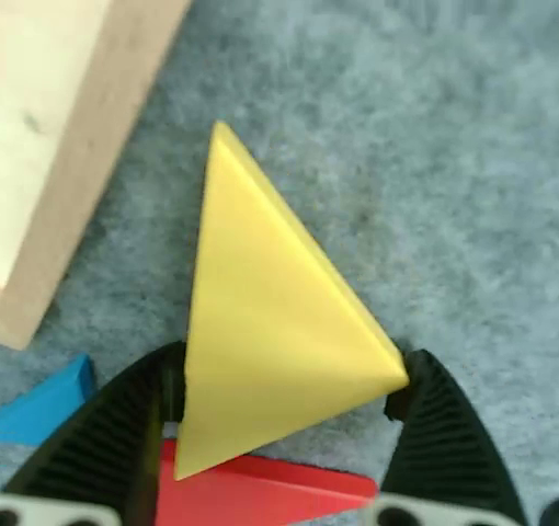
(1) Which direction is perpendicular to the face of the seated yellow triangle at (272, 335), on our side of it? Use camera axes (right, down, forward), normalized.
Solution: x=-0.01, y=0.55, z=-0.84
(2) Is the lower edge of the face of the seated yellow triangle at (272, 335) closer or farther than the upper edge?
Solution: farther
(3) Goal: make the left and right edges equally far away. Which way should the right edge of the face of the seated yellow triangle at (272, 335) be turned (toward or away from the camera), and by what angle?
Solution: turn it away from the camera by 2°
